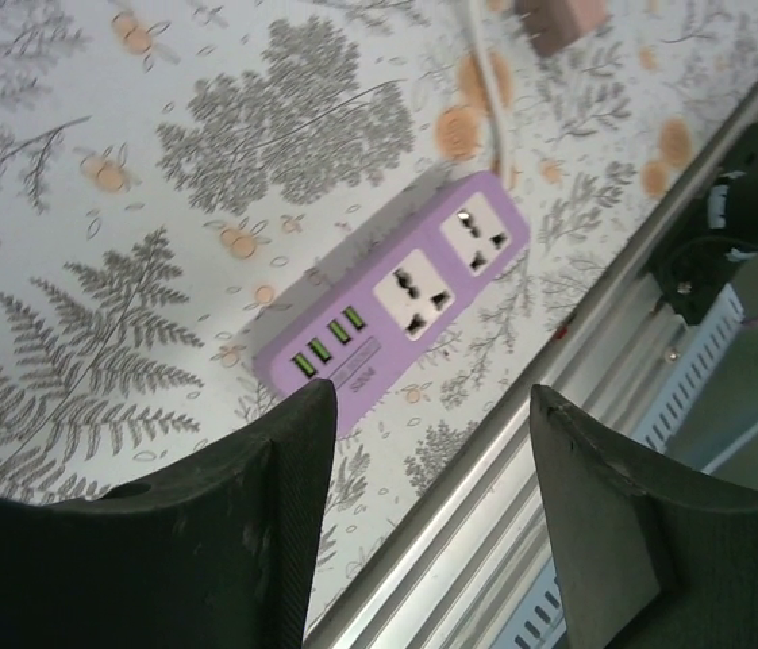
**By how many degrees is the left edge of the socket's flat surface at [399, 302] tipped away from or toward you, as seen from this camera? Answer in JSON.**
{"direction": "toward", "degrees": 27}

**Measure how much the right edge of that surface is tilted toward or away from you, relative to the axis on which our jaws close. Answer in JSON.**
{"direction": "away", "degrees": 31}

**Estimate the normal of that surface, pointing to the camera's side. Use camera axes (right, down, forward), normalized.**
(0.42, -0.01, -0.91)

